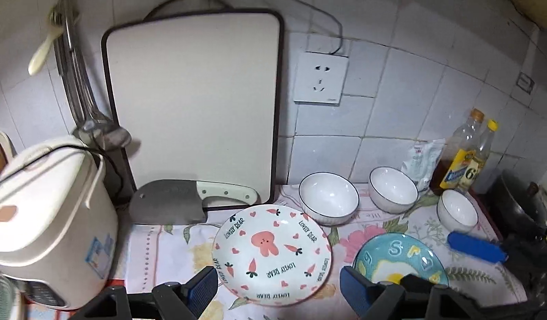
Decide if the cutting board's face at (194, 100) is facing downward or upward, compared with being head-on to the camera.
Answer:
down
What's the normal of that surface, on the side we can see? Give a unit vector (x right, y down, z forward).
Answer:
x=0.15, y=0.50, z=-0.85
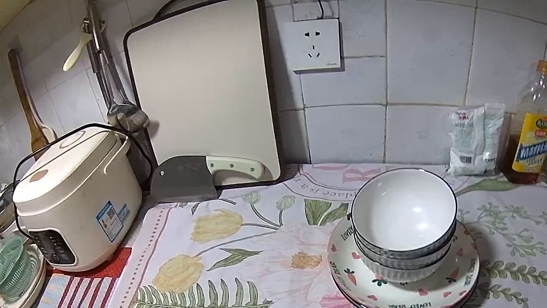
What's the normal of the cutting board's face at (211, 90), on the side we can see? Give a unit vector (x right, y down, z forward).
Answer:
x=-0.20, y=0.38, z=-0.90
